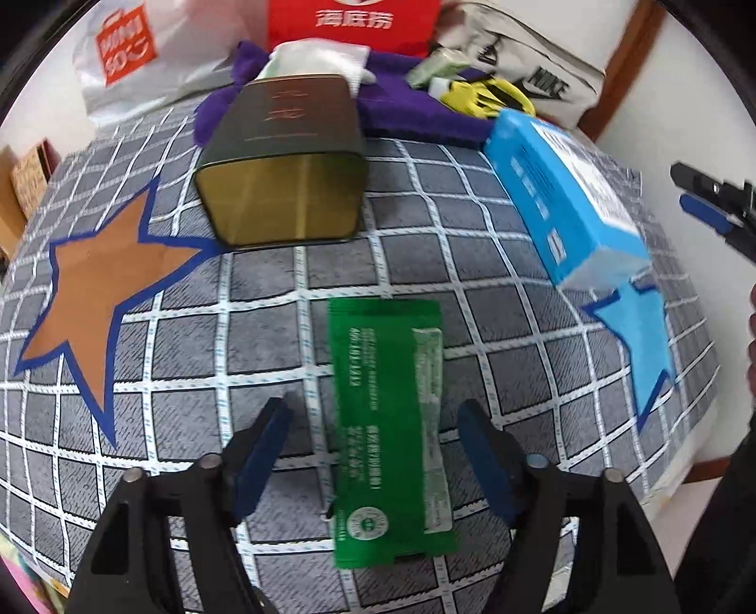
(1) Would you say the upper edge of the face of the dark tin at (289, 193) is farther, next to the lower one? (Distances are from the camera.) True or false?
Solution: false
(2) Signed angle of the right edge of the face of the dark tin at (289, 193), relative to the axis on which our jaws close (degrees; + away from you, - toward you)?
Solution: 7
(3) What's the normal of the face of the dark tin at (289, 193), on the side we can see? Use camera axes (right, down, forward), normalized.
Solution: (0.13, 0.90, -0.42)
